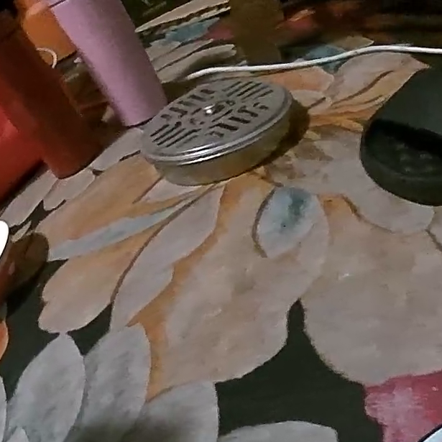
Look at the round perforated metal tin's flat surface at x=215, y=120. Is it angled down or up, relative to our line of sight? Up.
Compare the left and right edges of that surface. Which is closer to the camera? The right edge.
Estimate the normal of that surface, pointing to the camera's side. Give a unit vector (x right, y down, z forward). [-0.33, -0.68, -0.65]
